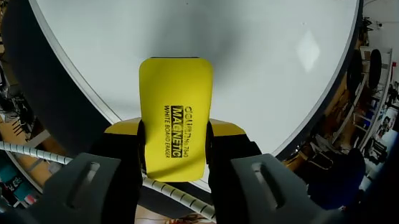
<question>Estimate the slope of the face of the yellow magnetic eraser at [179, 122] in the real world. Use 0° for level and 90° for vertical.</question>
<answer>5°</answer>
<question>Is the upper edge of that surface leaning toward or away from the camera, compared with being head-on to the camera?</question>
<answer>Toward</answer>
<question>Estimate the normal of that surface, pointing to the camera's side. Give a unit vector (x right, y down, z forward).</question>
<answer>x=0.15, y=0.36, z=-0.92</answer>
